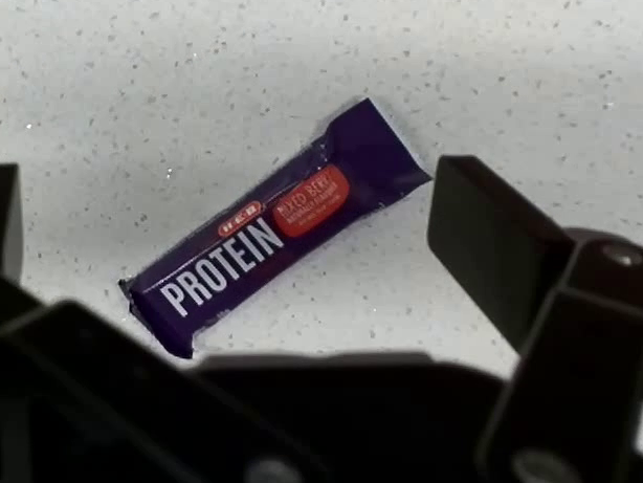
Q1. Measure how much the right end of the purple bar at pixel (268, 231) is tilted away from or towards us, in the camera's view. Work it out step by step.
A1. Ends: right (398, 131); left (143, 327)
Axis, left to right (right, down, forward): x=0.78, y=-0.62, z=-0.05
Result: 6 degrees towards

